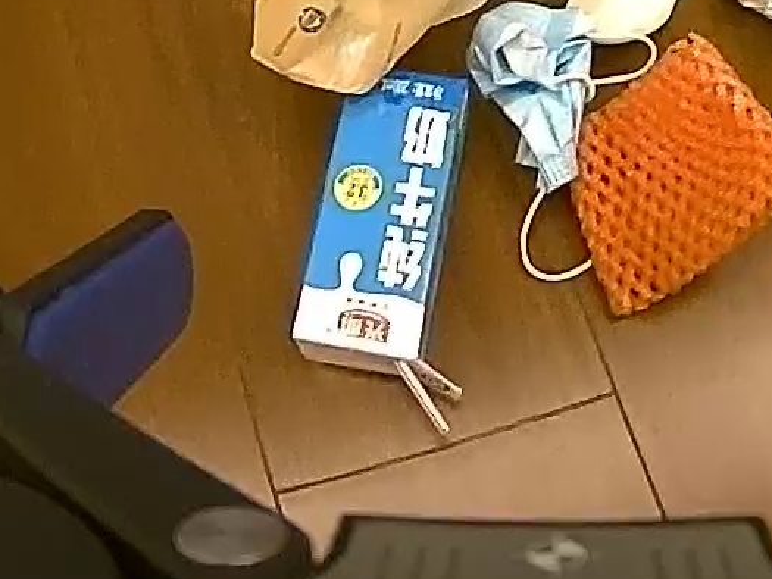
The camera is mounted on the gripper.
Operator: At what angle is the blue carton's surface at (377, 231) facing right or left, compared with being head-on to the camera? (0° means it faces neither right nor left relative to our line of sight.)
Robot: Left by 4 deg.
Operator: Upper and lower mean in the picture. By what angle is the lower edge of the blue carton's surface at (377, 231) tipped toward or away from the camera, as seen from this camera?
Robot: Toward by 18 deg.
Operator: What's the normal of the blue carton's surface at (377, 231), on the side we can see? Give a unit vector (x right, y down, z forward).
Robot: [-0.06, -0.26, -0.96]
